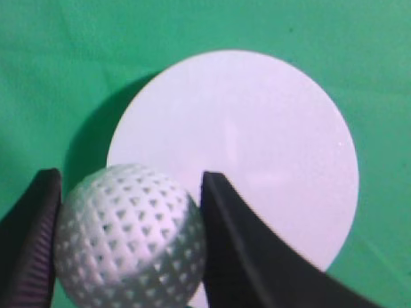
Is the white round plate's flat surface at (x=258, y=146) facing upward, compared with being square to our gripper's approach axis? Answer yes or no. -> yes
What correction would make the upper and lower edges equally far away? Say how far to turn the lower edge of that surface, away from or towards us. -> turn it towards us by 5°
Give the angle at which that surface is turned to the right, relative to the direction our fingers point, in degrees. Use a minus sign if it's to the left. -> 0
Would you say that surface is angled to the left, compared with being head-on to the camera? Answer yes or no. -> no
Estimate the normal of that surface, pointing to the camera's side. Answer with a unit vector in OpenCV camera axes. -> (0.17, 0.10, -0.98)
